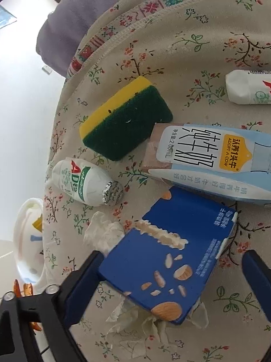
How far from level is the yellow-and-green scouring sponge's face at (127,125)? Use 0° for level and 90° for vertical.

90 degrees

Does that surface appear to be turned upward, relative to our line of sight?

nope

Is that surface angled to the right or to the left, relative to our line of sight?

to the right

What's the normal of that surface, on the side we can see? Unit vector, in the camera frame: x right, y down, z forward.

x=0.35, y=0.78, z=-0.52

